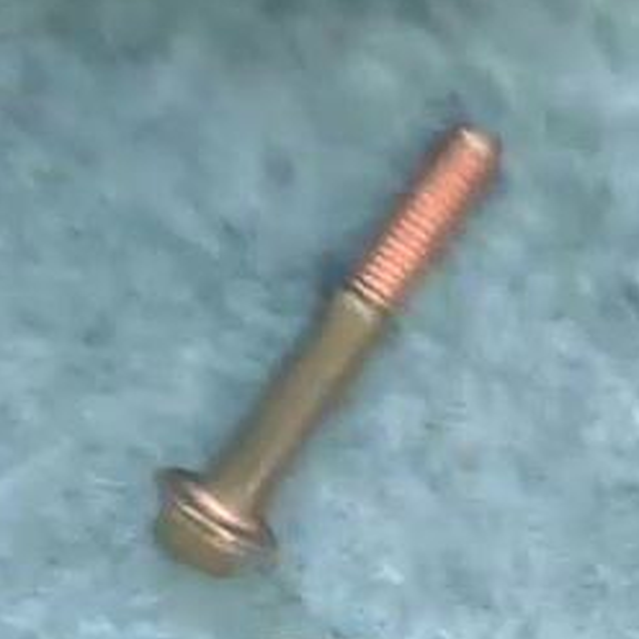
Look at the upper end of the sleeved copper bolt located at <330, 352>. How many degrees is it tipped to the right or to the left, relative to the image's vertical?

right by 35°

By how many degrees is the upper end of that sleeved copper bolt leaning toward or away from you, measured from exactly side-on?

toward by 5°

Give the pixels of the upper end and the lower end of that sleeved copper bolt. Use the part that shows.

<484, 132> and <181, 562>

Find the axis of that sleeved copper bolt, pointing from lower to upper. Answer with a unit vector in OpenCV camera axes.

(0.58, -0.81, -0.07)

